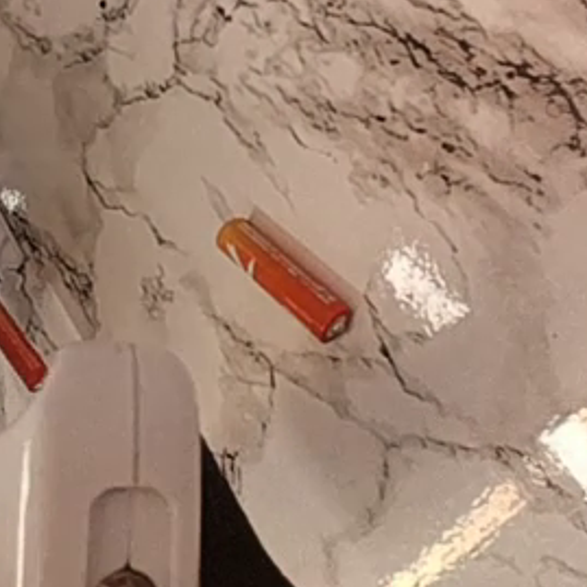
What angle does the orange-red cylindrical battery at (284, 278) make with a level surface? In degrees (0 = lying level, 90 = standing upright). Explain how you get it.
Ends: left (222, 226); right (345, 331)
Axis, right to left (right, down, forward): [-0.68, -0.59, 0.44]
Up: [-0.66, 0.14, -0.73]
Result: 2°

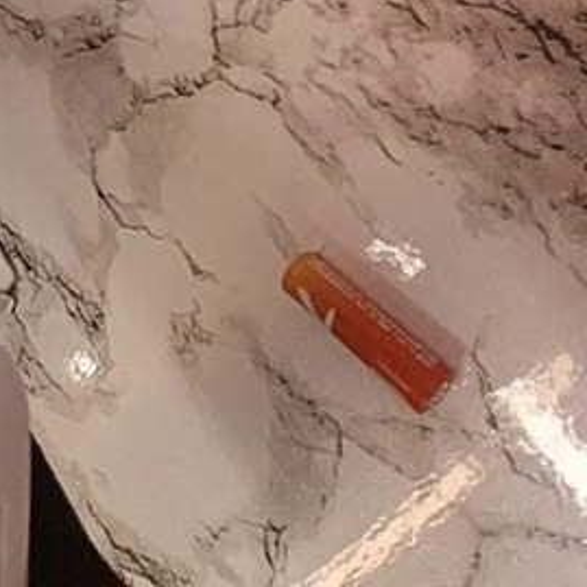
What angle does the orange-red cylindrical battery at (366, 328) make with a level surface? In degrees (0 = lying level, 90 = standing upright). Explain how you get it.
Ends: right (441, 394); left (291, 264)
Axis, left to right (right, down, forward): [0.71, 0.60, -0.37]
Up: [-0.61, 0.18, -0.77]
Result: 2°

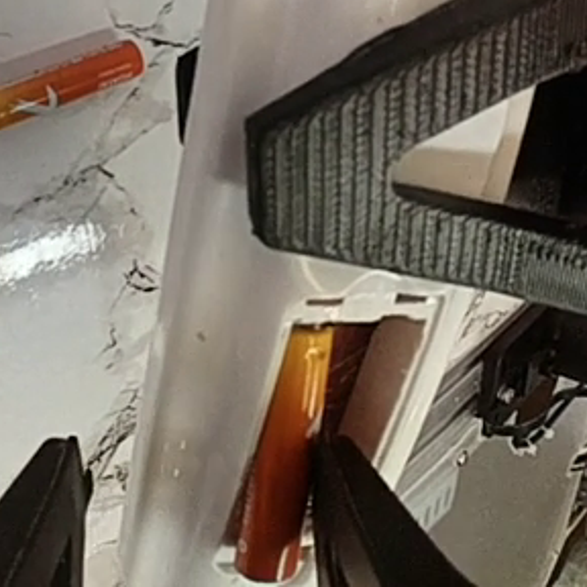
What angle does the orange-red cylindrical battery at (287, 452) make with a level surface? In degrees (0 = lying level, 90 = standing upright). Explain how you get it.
Ends: upper (313, 323); lower (257, 581)
Axis, lower to upper (right, down, forward): [0.16, -0.94, -0.29]
Up: [0.72, 0.30, -0.62]
Result: 1°

